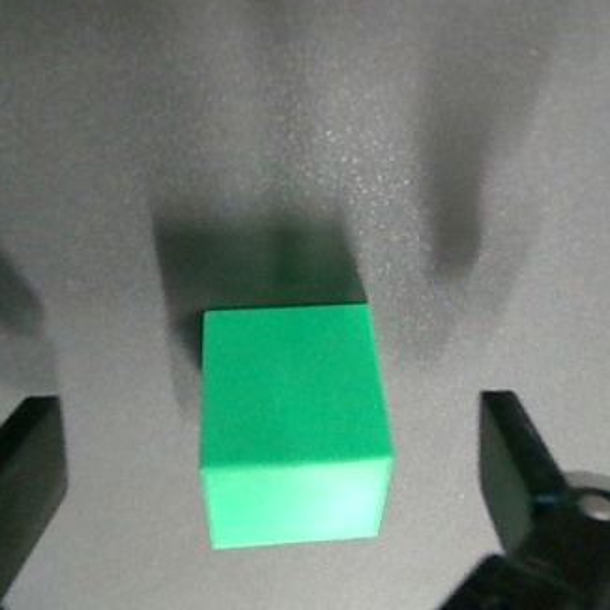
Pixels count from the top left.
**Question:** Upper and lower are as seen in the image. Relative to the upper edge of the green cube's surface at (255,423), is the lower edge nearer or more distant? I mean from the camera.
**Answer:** Nearer.

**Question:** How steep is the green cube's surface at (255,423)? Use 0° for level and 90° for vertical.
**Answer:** 84°.

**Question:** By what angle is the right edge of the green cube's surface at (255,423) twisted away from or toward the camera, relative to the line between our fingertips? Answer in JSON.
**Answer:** {"direction": "away", "degrees": 3}

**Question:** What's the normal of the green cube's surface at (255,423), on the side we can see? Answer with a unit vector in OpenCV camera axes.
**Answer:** x=0.02, y=-0.53, z=-0.84

